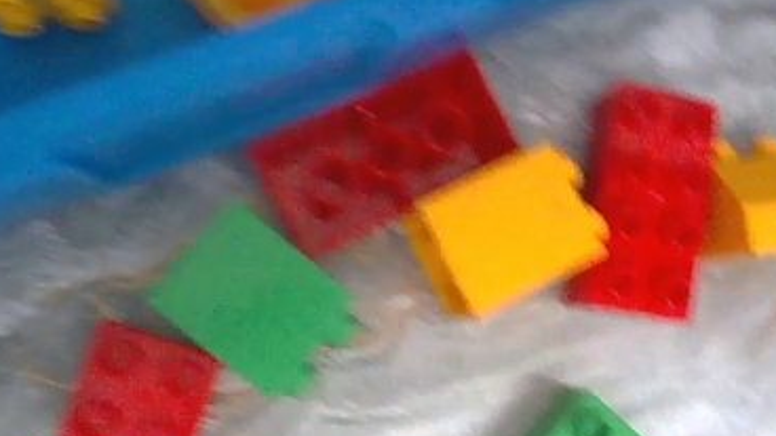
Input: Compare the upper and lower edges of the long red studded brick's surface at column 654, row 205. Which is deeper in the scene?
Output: upper
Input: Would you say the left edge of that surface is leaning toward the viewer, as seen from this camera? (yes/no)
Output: yes
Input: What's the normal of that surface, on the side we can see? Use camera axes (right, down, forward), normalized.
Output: (0.10, -0.14, -0.99)
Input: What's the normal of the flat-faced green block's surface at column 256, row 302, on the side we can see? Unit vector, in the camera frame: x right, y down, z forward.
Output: (0.12, -0.13, -0.98)
